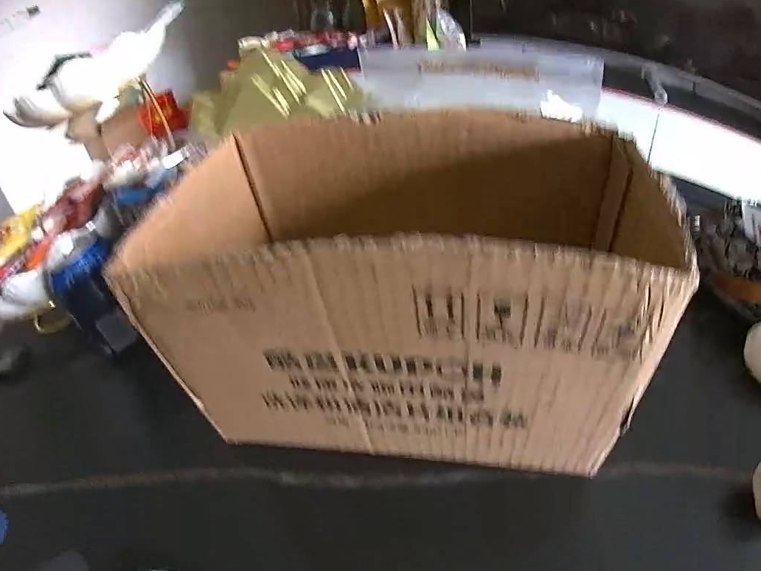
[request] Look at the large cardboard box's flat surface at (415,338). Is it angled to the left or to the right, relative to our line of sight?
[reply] Left
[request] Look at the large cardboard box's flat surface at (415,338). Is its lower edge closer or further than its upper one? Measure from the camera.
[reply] Further
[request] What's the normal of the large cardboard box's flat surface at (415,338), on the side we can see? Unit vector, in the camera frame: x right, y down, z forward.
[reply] (-0.21, 0.66, -0.72)
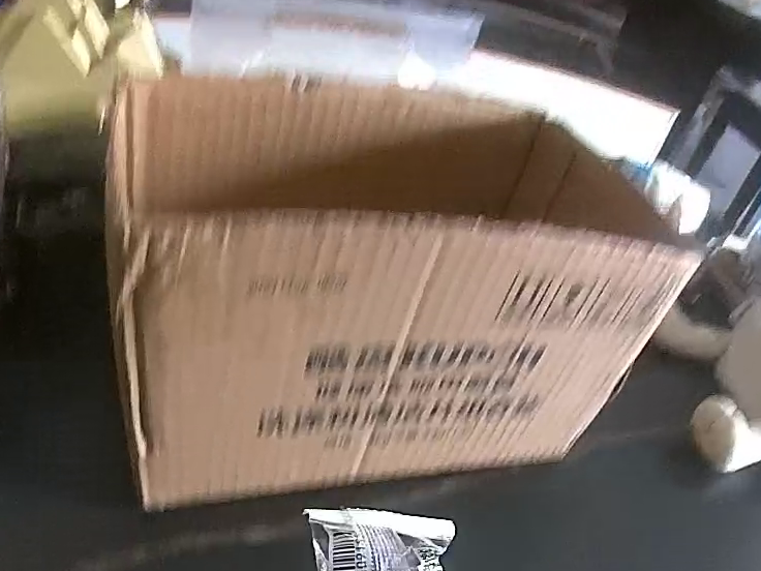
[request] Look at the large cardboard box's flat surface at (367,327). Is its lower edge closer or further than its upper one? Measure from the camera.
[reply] Further
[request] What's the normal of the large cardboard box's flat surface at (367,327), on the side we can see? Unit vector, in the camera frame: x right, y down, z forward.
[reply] (0.27, 0.63, -0.73)
